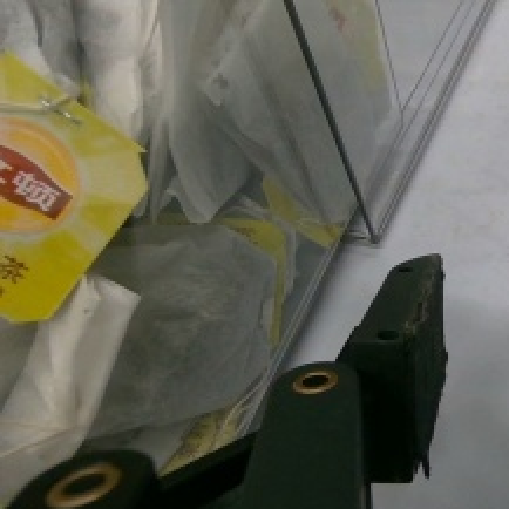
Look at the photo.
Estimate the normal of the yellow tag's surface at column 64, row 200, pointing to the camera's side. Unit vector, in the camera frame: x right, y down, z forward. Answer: [-0.25, 0.11, -0.96]
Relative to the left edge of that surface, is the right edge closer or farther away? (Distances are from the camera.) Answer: Closer
